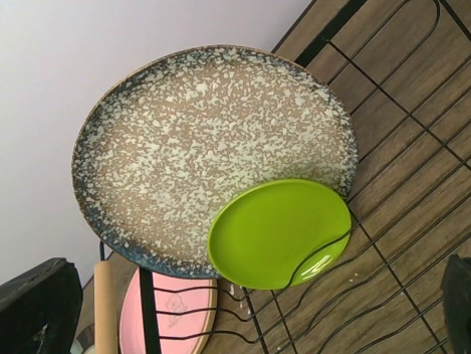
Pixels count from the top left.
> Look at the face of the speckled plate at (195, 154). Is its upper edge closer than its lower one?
Yes.
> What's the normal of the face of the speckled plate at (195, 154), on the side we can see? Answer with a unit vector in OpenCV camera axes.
(0.16, 0.60, -0.79)
